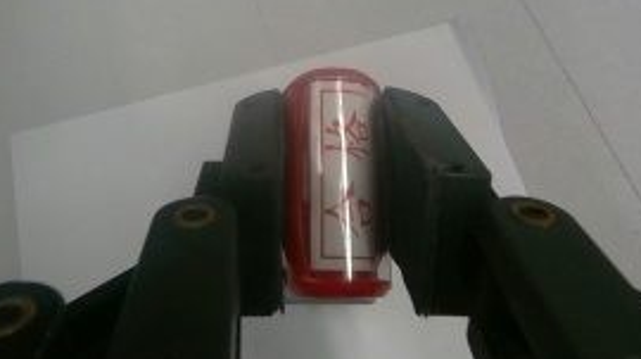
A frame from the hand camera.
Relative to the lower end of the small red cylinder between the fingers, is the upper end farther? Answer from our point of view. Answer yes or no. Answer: yes
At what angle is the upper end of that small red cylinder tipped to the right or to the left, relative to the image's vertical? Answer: 3 degrees to the left
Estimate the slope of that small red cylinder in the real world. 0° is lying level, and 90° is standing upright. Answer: 1 degree
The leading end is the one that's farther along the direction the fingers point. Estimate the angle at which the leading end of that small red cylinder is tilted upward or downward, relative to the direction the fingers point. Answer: 50 degrees upward
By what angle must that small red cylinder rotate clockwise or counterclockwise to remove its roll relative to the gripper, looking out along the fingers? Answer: turn it 1 degree clockwise
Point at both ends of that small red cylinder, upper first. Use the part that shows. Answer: (328, 69) and (338, 298)
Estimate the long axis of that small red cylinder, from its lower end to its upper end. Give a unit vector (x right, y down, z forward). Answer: x=-0.03, y=-0.97, z=0.24
